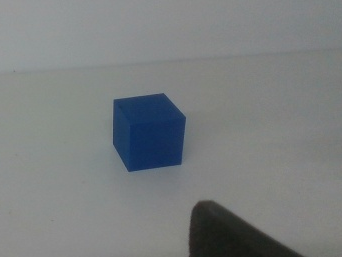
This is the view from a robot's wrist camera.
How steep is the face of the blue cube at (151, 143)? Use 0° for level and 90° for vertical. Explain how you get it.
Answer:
Normal (right, down, forward): [0.35, 0.53, -0.77]
Up: [0.06, -0.87, -0.49]
Result: 87 deg.
